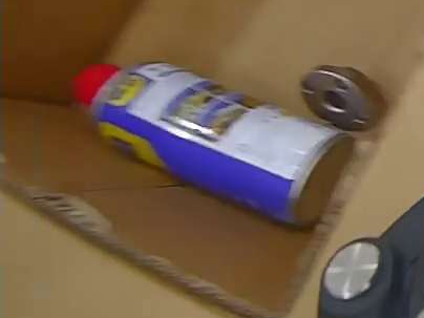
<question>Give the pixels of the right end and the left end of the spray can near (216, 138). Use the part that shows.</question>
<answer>(337, 188) and (80, 74)</answer>
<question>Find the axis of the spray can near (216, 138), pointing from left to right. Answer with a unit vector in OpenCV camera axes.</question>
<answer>[0.74, 0.42, -0.52]</answer>
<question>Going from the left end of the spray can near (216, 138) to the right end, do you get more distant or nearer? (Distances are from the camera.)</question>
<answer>nearer</answer>
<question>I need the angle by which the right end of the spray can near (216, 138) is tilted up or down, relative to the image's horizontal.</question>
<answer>down by 24°</answer>
